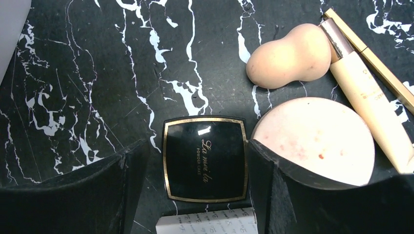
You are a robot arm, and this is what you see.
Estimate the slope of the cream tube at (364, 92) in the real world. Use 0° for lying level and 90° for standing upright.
2 degrees
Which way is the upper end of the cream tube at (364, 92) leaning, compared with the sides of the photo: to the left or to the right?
to the left
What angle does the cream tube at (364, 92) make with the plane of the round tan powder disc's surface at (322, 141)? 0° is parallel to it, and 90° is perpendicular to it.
0 degrees
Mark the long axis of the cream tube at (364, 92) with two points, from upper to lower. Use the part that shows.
(323, 21) and (411, 173)
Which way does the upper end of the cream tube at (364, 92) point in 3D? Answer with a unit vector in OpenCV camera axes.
[-0.50, -0.86, 0.00]
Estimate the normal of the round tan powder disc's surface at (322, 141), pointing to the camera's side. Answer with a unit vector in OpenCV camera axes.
[-0.12, 0.07, -0.99]
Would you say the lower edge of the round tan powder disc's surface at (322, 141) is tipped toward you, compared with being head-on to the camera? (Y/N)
N
